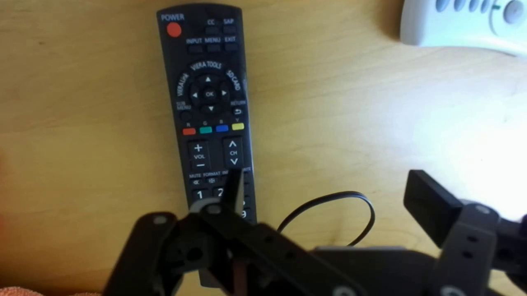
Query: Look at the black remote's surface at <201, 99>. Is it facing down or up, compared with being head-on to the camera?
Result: down
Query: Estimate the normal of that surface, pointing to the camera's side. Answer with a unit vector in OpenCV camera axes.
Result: [0.18, 0.32, -0.93]
